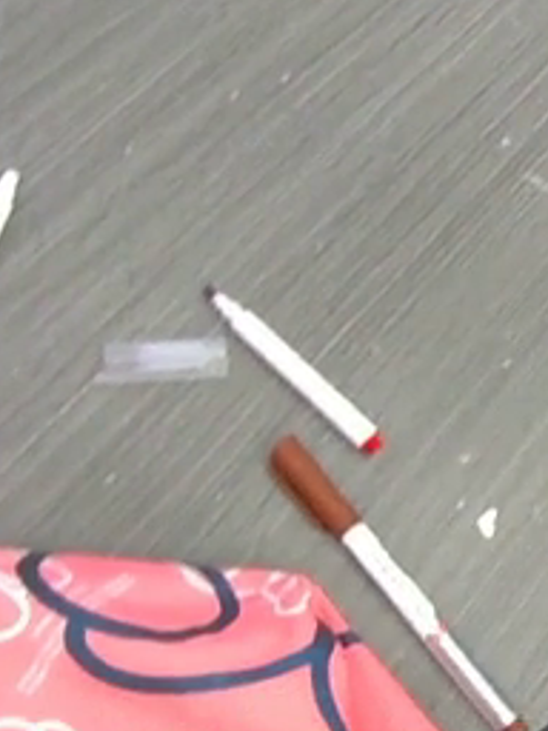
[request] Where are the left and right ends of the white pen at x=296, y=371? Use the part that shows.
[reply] x=205, y=288 and x=381, y=449
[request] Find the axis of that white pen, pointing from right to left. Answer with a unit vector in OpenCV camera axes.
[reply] [-0.68, -0.68, 0.29]
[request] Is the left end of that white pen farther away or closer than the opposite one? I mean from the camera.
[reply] farther away
